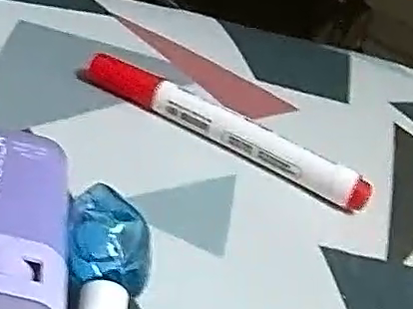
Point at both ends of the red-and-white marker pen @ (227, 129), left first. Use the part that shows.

(82, 61) and (368, 203)

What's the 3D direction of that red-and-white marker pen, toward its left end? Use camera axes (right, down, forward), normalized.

(-0.86, -0.43, 0.27)

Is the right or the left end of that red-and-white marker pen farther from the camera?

the left end

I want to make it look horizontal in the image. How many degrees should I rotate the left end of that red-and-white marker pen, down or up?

turn it down by 26 degrees

